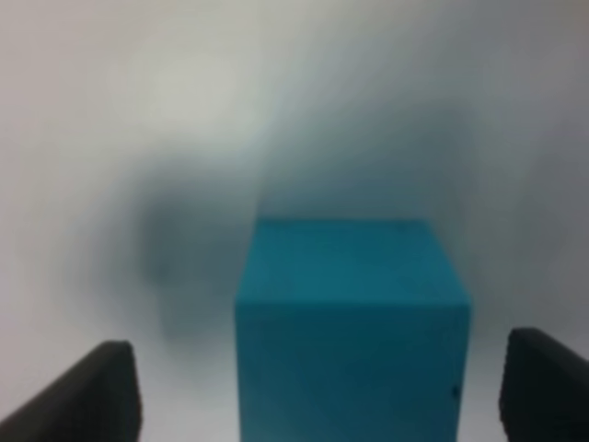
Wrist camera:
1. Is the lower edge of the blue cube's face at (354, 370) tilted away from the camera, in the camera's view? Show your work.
Normal (right, down, forward): (-0.03, 0.25, -0.97)
Result: yes
